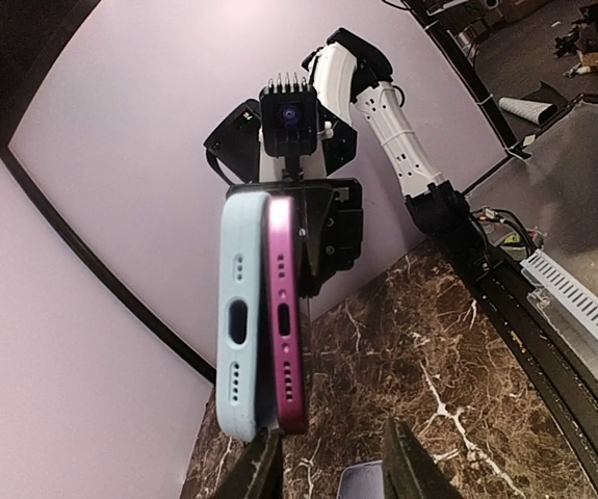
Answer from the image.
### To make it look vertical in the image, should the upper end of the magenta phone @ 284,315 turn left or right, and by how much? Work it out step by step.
Ends: upper 279,196; lower 293,433
Result: Turn it right by 3 deg.

